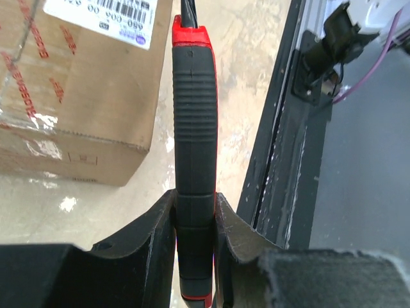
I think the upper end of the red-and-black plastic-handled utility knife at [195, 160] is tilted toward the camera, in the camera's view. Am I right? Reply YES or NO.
YES
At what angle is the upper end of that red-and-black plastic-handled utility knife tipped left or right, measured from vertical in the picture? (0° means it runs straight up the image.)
0°
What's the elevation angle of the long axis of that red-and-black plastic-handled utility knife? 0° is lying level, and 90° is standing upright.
33°
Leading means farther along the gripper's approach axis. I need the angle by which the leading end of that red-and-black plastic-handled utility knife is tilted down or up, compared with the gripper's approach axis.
up by 61°
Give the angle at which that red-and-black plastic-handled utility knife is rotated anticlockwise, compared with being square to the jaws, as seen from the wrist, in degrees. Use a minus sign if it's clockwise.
0
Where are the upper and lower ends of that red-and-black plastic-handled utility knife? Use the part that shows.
[195, 15] and [196, 307]
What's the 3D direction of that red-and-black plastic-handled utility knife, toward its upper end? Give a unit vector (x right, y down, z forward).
(0.01, -0.95, -0.33)
